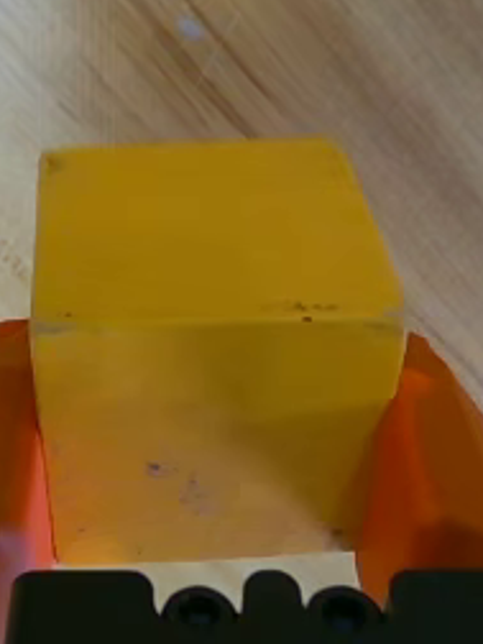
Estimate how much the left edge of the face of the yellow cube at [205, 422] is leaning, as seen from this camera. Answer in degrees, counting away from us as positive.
-7
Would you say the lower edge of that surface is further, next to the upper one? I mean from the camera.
yep
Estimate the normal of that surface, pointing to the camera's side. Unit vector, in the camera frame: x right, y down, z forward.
(0.11, 0.65, -0.75)
